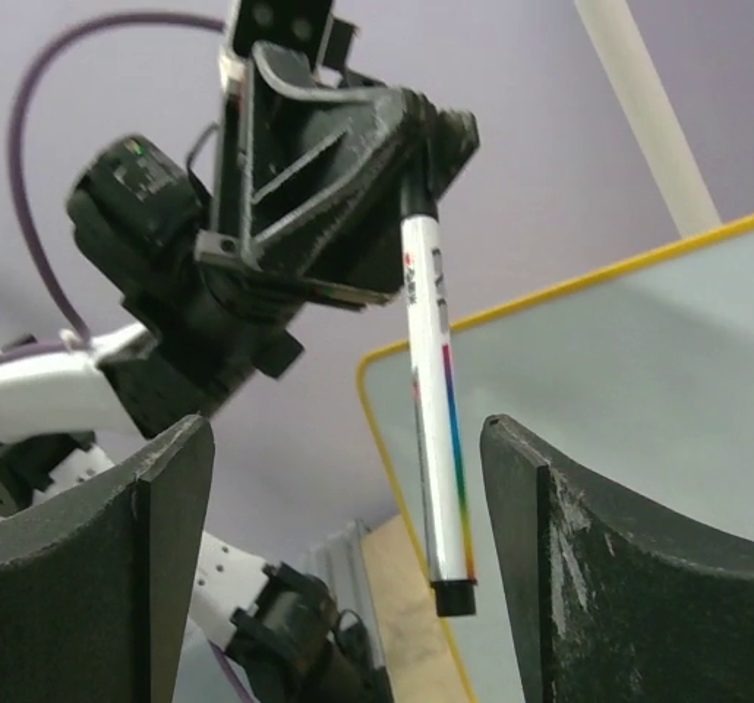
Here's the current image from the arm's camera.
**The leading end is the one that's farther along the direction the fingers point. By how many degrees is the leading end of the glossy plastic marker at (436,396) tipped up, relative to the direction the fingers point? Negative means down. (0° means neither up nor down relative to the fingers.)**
20

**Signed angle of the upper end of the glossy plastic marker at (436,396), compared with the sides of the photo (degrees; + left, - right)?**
5

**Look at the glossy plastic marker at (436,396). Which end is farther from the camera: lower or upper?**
Upper.

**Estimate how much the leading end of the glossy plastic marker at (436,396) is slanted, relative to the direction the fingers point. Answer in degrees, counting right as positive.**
-2

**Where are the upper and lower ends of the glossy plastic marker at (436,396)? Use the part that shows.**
(416,186) and (455,615)

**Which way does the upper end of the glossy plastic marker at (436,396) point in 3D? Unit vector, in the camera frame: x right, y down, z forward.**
(-0.05, -0.91, 0.41)

